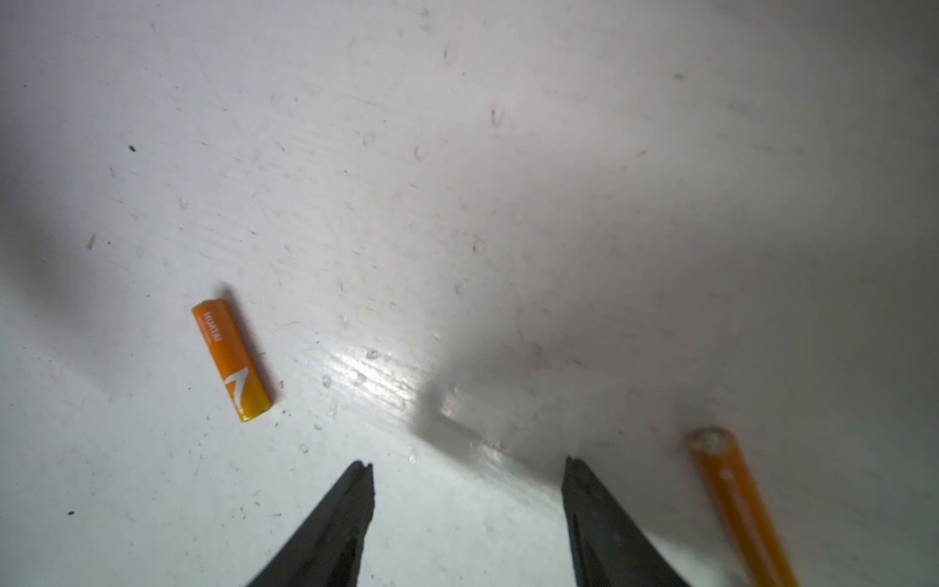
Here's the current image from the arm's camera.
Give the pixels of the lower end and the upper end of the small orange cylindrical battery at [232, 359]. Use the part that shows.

[257, 415] and [205, 301]

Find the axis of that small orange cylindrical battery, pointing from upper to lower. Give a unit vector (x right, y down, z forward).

(0.42, 0.91, 0.04)

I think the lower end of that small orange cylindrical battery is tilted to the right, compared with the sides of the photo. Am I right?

yes

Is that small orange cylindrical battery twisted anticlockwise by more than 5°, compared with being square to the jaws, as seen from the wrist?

yes

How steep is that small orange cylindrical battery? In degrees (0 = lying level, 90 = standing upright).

0°

